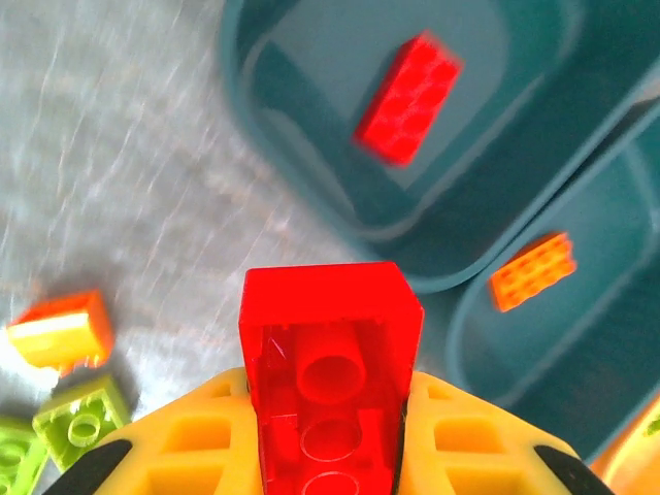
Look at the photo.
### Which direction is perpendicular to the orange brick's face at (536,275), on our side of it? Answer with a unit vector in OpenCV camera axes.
x=0.29, y=0.10, z=-0.95

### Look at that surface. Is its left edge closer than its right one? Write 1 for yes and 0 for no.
1

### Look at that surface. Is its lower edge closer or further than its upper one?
further

